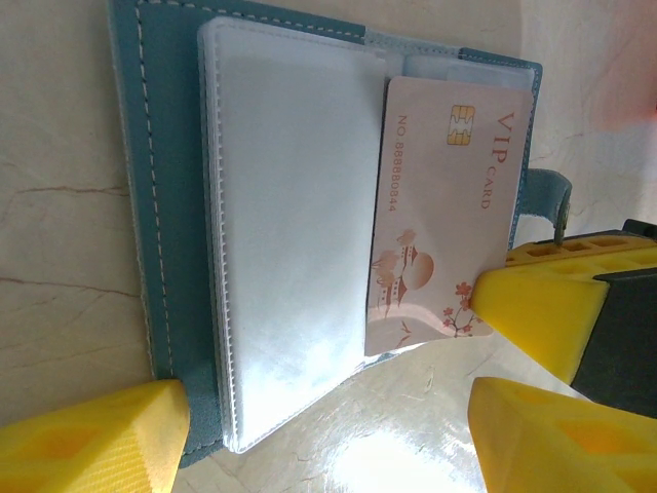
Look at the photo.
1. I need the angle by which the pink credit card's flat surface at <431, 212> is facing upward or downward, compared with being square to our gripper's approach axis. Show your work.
Normal (right, down, forward): [0.48, 0.33, -0.81]
Fingers: [-0.02, -0.44, 0.90]
Result: 4 deg upward
